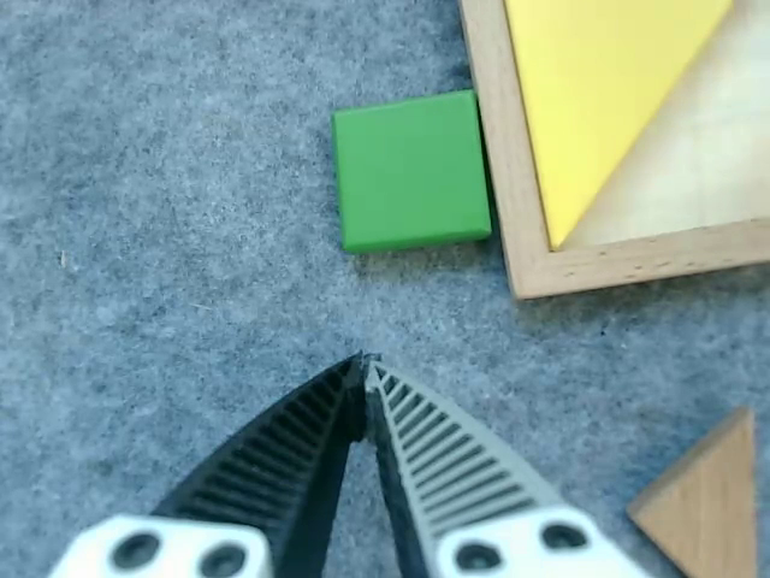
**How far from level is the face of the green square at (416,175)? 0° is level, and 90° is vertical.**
1°

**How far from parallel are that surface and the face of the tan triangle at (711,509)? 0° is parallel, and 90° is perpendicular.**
1°

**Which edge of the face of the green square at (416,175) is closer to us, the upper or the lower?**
Lower

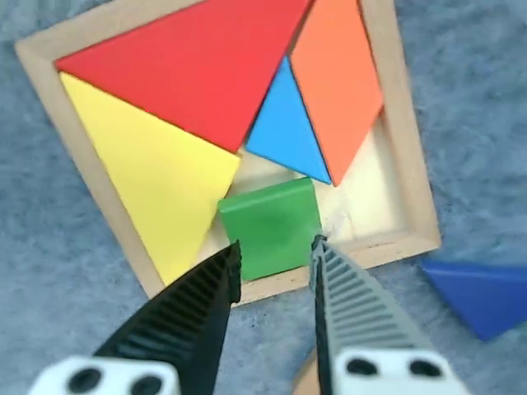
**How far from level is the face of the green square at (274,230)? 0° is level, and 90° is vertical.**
5°

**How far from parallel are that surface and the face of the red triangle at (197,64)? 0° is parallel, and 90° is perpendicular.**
6°

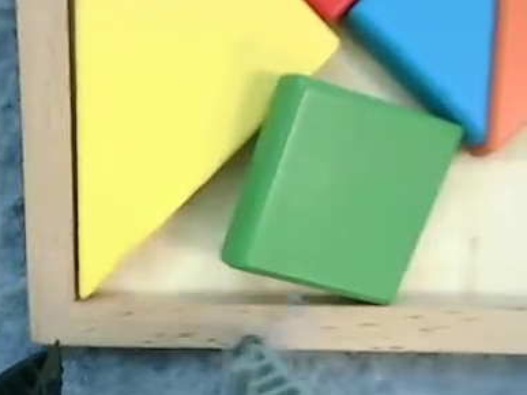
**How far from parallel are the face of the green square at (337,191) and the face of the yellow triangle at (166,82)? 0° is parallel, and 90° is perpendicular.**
9°

